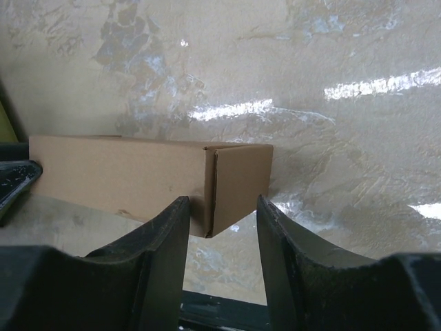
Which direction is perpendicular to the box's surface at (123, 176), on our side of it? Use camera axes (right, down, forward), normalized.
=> x=-0.49, y=0.04, z=-0.87
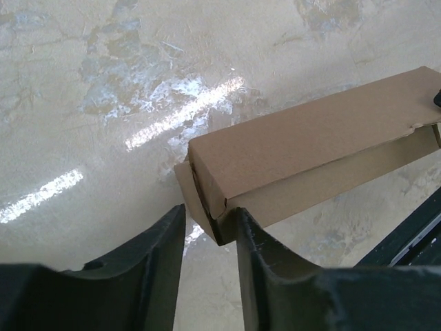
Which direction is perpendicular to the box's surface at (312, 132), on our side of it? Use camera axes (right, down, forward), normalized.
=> x=-0.07, y=-0.64, z=-0.76
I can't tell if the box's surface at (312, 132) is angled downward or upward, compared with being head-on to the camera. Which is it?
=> Upward.
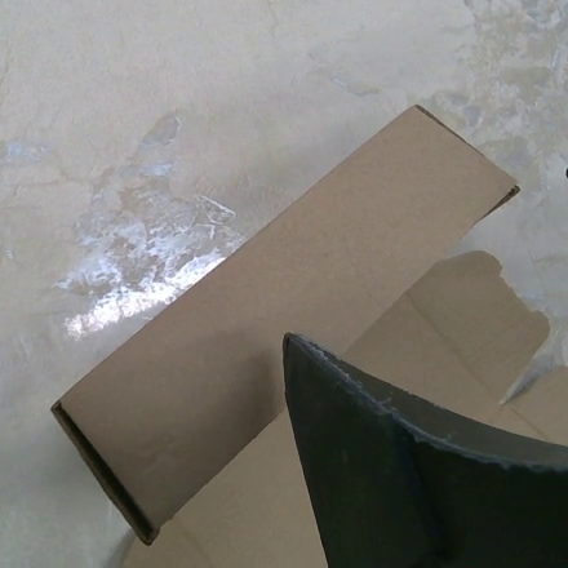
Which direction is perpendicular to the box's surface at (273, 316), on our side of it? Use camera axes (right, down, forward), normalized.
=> x=0.27, y=-0.27, z=-0.92
